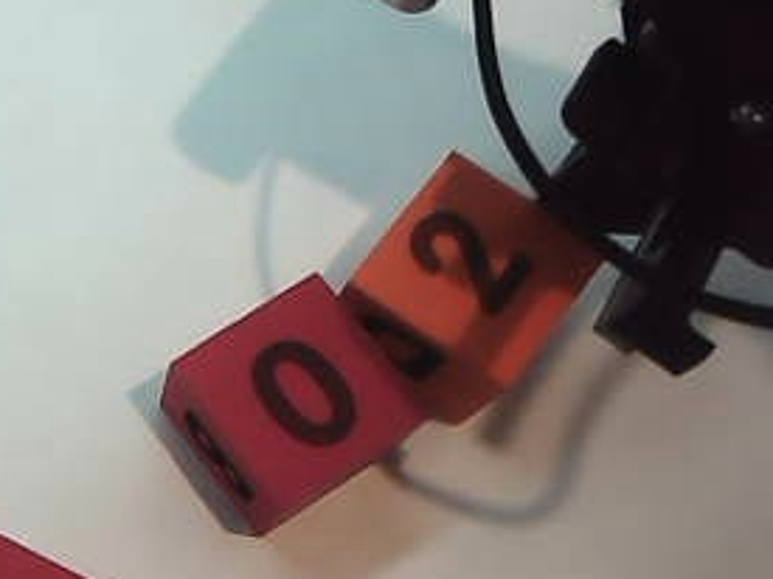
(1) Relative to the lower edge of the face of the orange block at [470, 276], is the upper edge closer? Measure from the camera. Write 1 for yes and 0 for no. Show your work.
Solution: Normal (right, down, forward): [0.18, -0.30, -0.93]
Result: 0
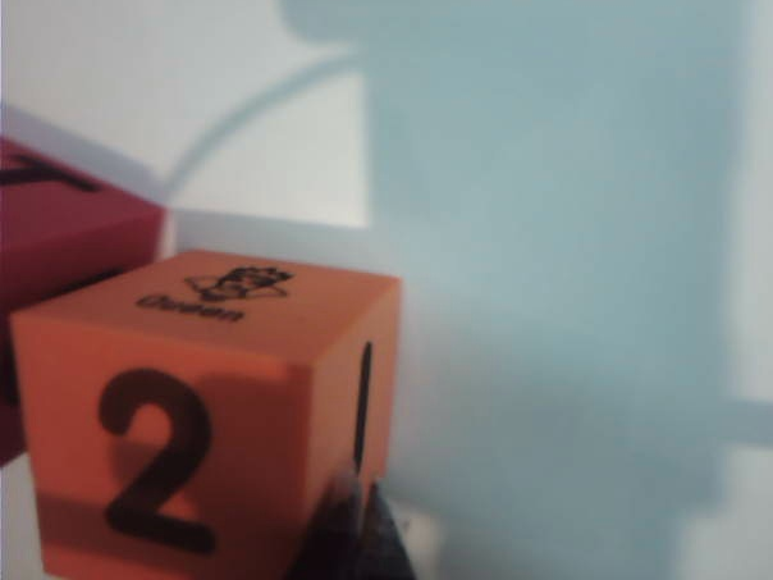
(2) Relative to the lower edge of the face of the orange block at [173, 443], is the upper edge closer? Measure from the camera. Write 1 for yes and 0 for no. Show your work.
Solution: Normal (right, down, forward): [-0.24, 0.24, -0.94]
Result: 1
